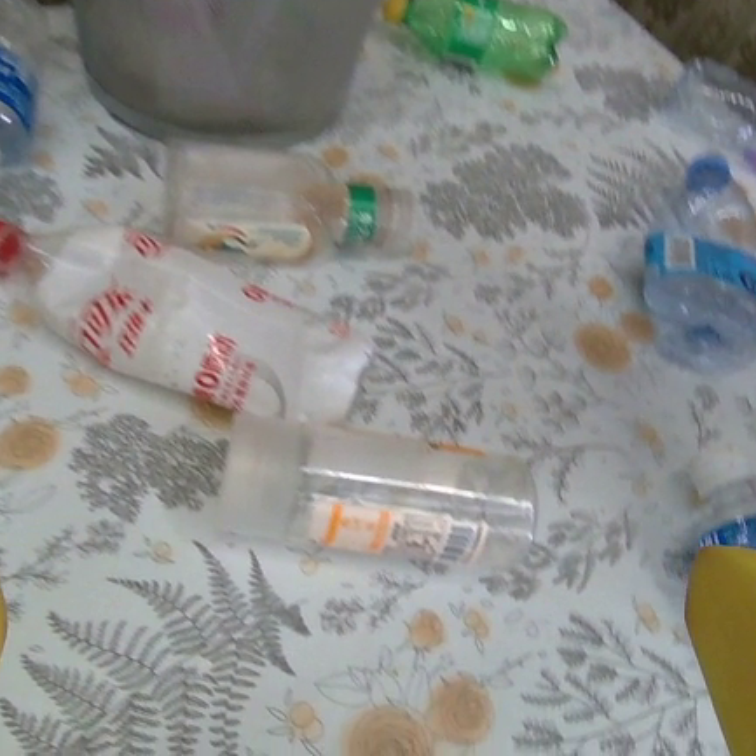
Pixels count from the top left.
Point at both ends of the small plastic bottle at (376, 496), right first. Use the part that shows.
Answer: (535, 522) and (224, 471)
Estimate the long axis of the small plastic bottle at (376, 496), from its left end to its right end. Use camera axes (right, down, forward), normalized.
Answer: x=0.97, y=0.17, z=0.16
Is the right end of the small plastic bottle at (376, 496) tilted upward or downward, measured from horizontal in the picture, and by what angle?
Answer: Down by 9 degrees
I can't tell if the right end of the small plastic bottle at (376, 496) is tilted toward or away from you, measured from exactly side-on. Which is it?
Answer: Away
